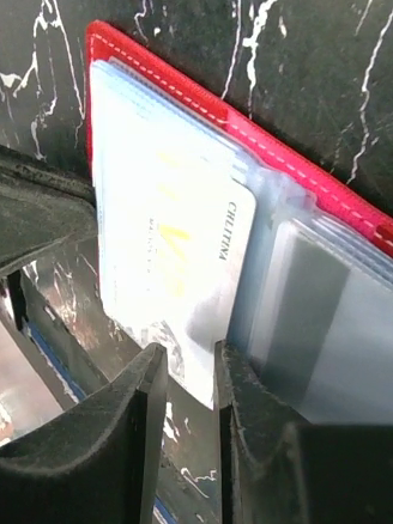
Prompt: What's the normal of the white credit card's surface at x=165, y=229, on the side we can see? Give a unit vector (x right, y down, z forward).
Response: x=-0.77, y=0.37, z=-0.53

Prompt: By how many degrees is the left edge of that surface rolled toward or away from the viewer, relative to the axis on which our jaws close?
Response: away by 49°

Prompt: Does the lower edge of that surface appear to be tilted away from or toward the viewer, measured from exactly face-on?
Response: away

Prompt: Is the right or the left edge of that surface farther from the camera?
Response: left

